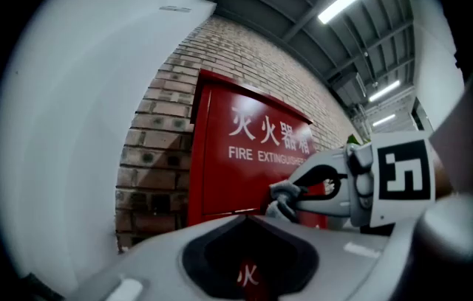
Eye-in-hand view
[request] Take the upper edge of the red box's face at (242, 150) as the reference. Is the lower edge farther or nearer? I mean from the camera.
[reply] nearer
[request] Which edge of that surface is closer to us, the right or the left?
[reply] the left edge
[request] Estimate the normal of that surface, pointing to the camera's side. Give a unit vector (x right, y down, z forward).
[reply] (0.42, -0.35, -0.84)
